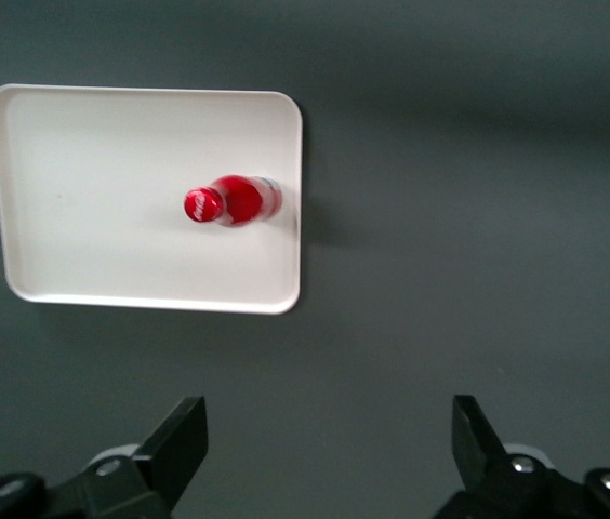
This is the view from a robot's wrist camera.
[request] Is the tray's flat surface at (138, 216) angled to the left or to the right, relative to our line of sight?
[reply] To the left.
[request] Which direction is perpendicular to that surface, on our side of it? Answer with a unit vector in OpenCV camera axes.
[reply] [-0.12, 0.15, -0.98]
